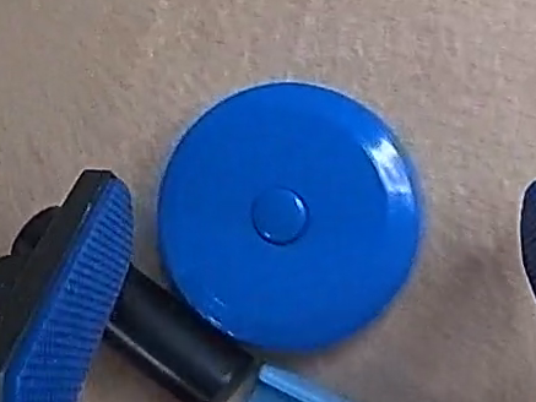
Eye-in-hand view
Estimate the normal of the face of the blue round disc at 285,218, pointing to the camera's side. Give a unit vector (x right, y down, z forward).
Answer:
(-0.28, 0.01, -0.96)
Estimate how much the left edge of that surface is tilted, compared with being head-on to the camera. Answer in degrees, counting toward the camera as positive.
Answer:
-15
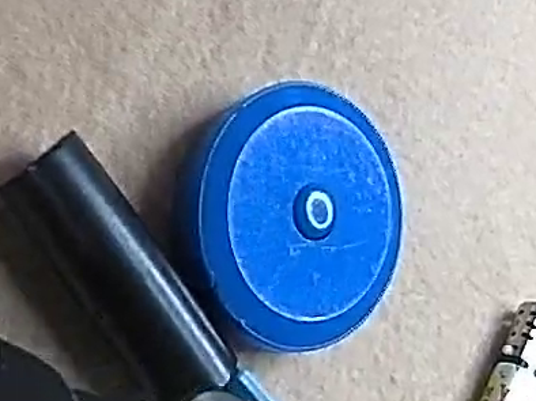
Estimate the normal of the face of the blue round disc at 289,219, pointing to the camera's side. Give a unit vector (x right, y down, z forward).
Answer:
(0.53, -0.13, -0.84)
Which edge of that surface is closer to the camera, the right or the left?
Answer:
left
